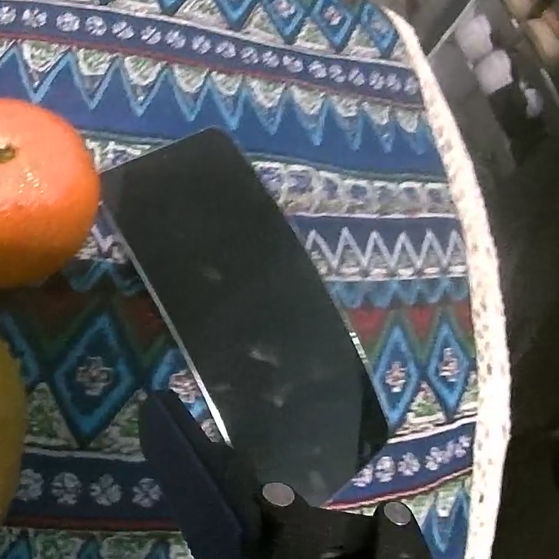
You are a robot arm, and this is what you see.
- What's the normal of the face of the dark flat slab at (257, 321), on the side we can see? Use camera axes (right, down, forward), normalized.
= x=0.49, y=-0.32, z=-0.81
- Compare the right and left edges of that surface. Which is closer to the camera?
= the left edge
